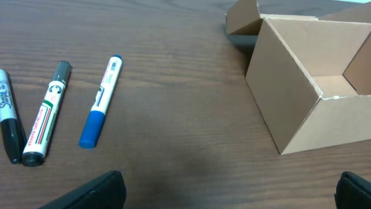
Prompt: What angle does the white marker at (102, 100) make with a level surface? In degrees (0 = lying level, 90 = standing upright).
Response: 2°

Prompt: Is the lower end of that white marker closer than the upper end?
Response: yes

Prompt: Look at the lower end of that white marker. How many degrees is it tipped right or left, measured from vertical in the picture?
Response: 19° left

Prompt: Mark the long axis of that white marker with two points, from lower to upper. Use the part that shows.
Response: (86, 148) and (118, 55)

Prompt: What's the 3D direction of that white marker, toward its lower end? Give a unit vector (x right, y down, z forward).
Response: [-0.03, 0.76, -0.65]

